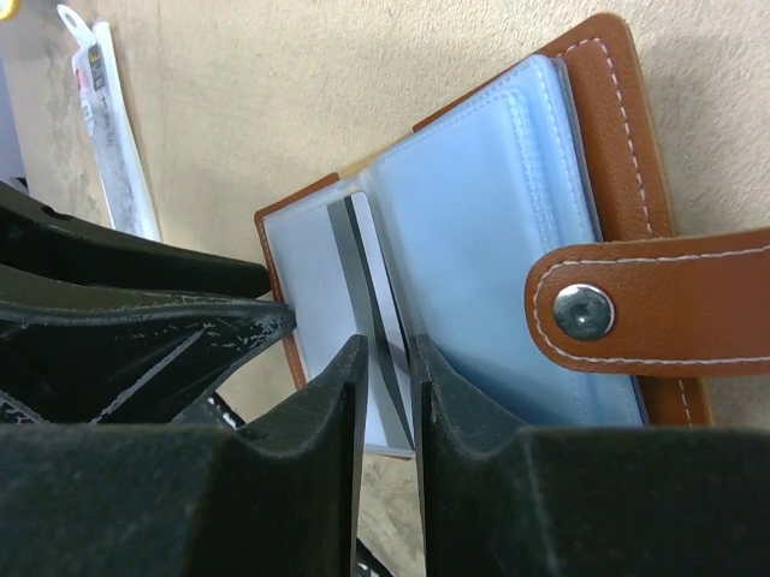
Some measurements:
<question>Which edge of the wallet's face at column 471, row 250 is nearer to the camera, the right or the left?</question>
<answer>The right edge</answer>
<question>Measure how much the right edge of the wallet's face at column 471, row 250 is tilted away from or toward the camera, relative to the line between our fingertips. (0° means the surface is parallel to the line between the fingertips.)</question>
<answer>Toward the camera by 51 deg</answer>
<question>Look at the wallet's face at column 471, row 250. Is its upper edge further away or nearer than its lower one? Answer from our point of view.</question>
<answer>Nearer</answer>
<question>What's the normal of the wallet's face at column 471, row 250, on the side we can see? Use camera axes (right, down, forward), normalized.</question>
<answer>[-0.79, 0.26, -0.56]</answer>
